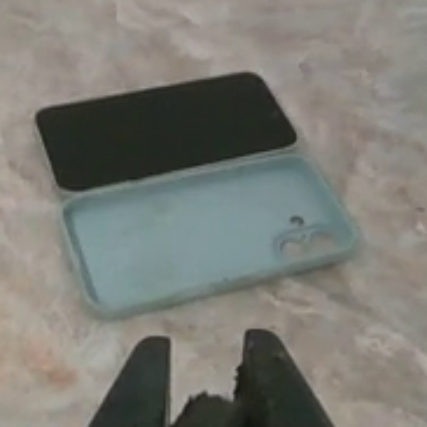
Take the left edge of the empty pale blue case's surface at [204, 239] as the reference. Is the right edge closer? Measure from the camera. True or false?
false
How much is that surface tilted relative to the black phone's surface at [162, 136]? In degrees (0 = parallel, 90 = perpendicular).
1°
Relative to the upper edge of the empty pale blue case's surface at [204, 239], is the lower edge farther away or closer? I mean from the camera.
closer
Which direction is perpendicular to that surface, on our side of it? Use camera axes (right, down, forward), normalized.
x=0.14, y=-0.63, z=-0.76
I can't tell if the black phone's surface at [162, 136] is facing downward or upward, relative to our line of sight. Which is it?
up
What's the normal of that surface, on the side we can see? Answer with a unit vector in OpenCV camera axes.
x=0.12, y=-0.64, z=-0.76
